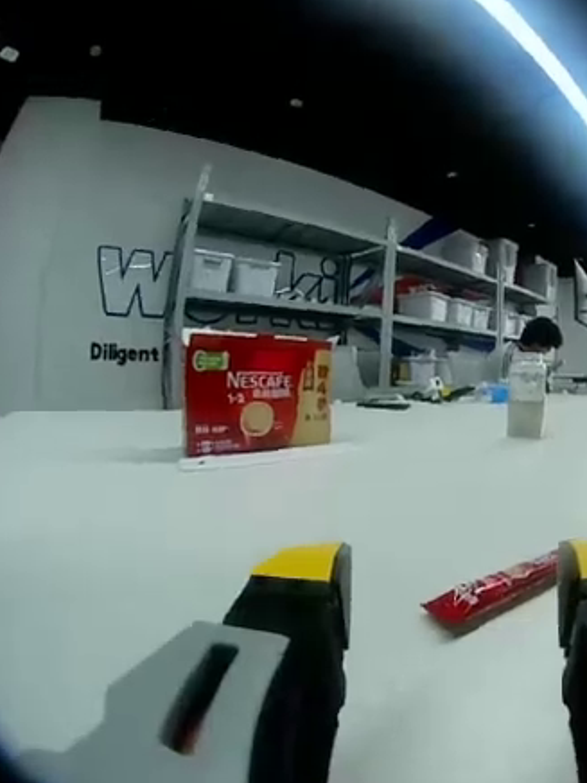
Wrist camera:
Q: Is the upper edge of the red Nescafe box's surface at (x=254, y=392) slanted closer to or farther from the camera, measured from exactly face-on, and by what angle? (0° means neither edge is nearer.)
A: closer to the camera by 7 degrees
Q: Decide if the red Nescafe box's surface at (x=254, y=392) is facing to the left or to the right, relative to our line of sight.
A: to the right
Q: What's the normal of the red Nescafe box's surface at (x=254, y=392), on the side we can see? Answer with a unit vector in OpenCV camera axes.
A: (0.48, 0.10, -0.87)
